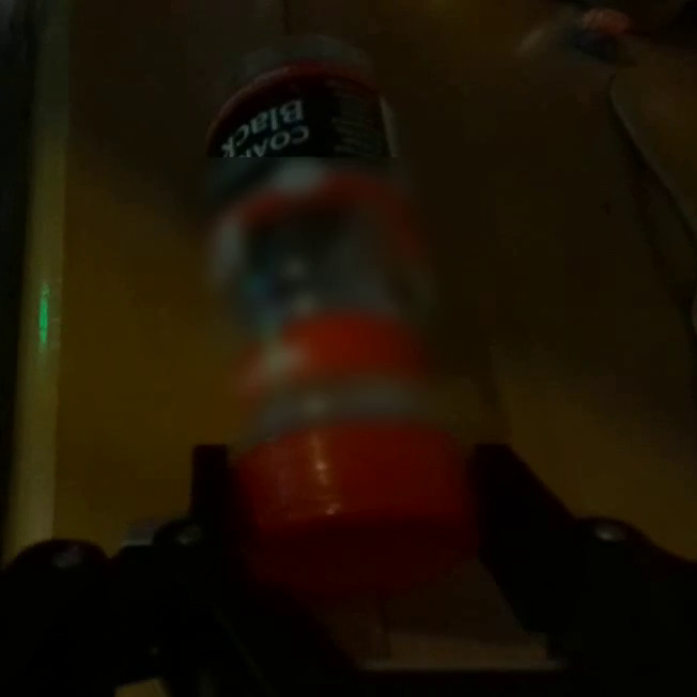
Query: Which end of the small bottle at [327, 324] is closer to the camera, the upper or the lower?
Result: Lower.
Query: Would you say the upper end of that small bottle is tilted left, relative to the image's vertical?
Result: Yes.
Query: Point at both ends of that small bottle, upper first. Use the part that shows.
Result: [287, 40] and [365, 595]
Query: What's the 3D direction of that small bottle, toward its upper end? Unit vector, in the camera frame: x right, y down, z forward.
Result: x=-0.13, y=-0.84, z=0.52
